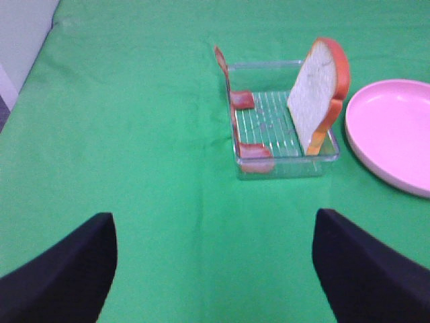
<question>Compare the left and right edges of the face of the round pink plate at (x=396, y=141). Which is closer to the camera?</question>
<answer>left</answer>
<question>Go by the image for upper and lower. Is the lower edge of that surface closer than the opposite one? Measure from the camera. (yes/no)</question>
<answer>yes</answer>
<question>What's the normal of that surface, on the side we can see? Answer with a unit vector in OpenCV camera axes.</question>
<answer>x=0.08, y=-0.56, z=-0.82</answer>
